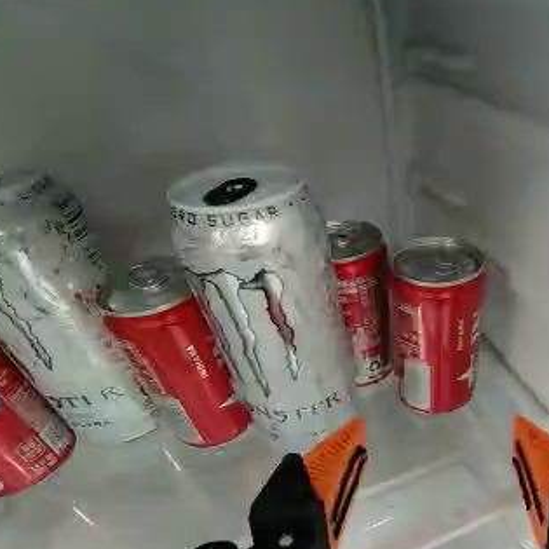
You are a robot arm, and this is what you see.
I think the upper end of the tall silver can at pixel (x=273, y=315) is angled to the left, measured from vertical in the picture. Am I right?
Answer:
Yes.
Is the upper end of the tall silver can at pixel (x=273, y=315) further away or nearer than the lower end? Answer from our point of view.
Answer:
Nearer.
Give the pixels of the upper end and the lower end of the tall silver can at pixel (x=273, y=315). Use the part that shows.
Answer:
(x=224, y=163) and (x=317, y=448)
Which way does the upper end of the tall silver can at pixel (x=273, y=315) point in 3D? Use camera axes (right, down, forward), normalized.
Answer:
(-0.23, -0.89, -0.39)
